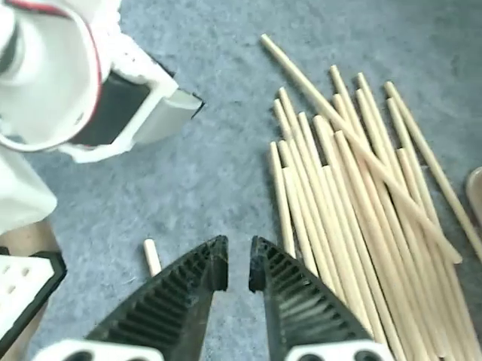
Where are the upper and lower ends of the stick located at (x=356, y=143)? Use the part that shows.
(x=263, y=35) and (x=460, y=262)

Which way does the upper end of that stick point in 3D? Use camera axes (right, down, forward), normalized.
x=-0.59, y=-0.78, z=0.20

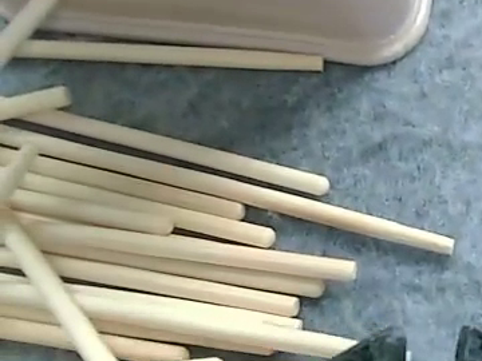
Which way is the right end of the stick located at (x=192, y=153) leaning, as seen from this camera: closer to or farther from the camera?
closer

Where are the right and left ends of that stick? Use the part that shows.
(x=329, y=188) and (x=28, y=112)

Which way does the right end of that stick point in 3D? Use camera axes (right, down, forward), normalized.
x=0.87, y=0.22, z=-0.43

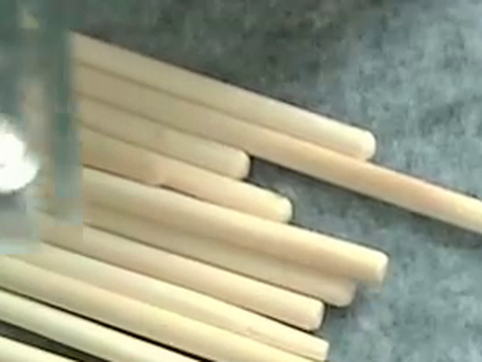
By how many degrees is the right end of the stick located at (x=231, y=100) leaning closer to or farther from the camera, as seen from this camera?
24° closer

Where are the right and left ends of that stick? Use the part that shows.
(x=375, y=149) and (x=72, y=45)

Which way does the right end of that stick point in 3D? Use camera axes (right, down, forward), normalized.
x=0.89, y=0.28, z=-0.37

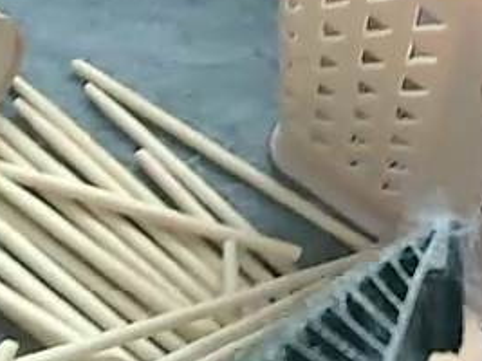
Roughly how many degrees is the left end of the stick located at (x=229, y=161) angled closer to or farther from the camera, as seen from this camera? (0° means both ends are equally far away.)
20° farther

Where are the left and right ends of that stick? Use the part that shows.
(x=71, y=64) and (x=371, y=249)

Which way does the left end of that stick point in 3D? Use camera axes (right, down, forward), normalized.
x=-0.79, y=-0.53, z=0.31

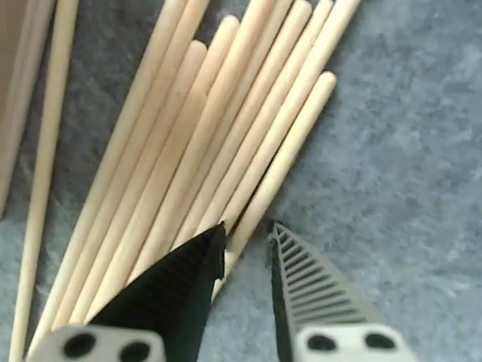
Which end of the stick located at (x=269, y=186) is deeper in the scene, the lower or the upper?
lower

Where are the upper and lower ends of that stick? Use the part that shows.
(x=331, y=73) and (x=209, y=296)

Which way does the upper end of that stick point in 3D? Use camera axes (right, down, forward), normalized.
x=0.41, y=-0.82, z=-0.39

